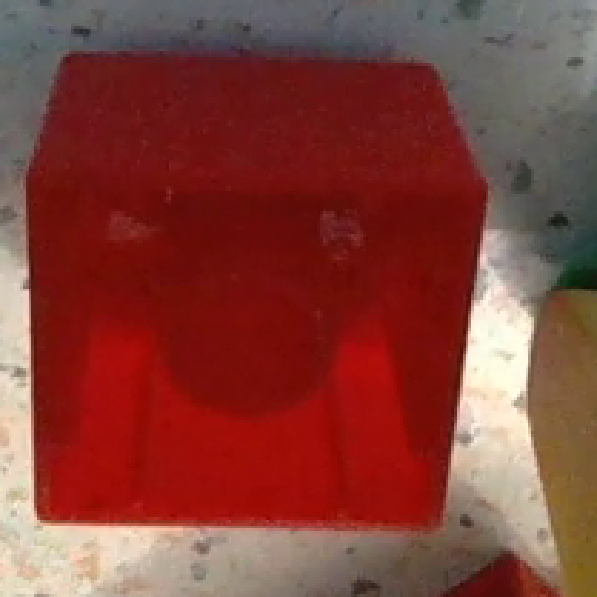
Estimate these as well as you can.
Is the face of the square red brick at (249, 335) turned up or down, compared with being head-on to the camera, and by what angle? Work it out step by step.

Normal (right, down, forward): [0.06, 0.56, -0.83]
Result: Down by 36°

